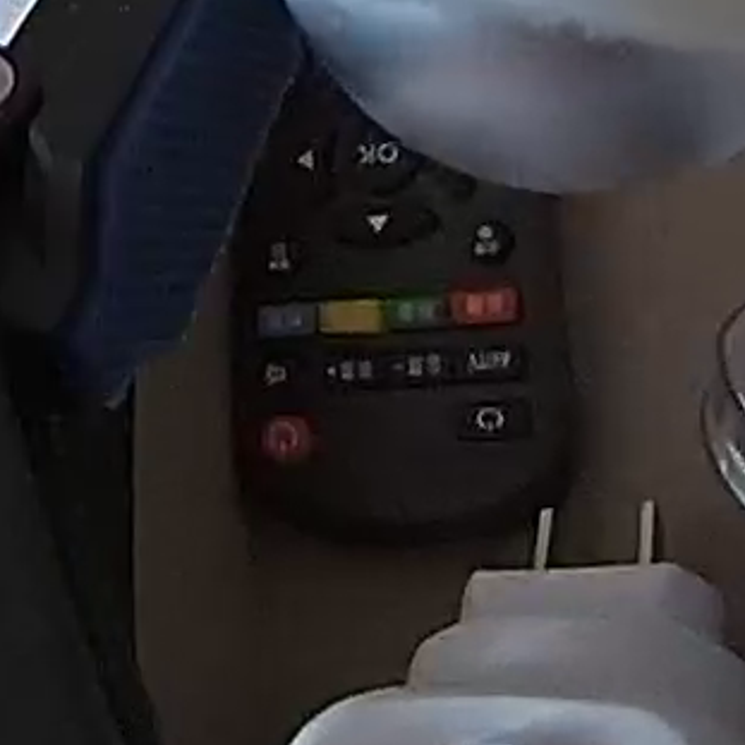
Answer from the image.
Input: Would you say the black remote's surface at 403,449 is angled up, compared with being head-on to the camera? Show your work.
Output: Normal (right, down, forward): (-0.33, -0.23, -0.91)
Result: yes
